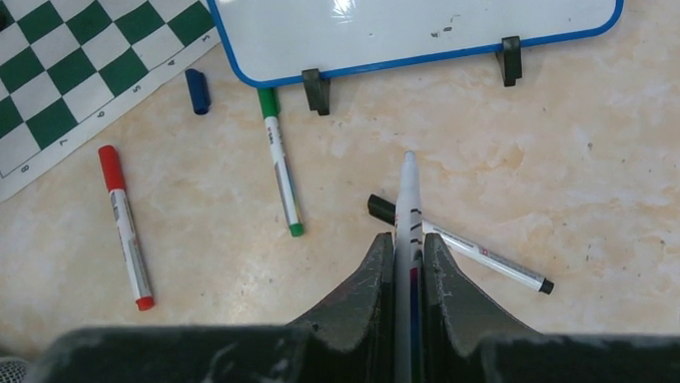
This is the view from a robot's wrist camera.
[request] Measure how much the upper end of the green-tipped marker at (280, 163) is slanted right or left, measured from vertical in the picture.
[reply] left by 12 degrees
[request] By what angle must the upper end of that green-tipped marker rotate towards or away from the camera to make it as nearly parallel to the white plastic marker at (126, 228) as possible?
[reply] turn it away from the camera by 2 degrees
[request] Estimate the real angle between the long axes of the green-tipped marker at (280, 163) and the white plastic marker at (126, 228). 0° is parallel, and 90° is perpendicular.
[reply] 8 degrees
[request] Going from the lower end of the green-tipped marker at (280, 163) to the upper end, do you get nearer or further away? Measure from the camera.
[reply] further away
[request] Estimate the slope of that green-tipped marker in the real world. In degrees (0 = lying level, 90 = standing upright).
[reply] 0 degrees
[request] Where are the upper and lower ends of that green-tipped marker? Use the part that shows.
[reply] (264, 88) and (296, 236)
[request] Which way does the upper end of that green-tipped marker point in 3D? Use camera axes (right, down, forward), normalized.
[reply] [-0.24, -0.90, 0.36]
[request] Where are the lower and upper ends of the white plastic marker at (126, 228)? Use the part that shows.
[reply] (146, 309) and (105, 145)
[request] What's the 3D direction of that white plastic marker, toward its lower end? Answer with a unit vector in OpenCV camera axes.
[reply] [0.37, 0.85, -0.38]
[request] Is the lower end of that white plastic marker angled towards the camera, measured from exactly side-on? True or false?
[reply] true
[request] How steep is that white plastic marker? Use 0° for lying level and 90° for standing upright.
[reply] 0 degrees
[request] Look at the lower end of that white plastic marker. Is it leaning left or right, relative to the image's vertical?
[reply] right
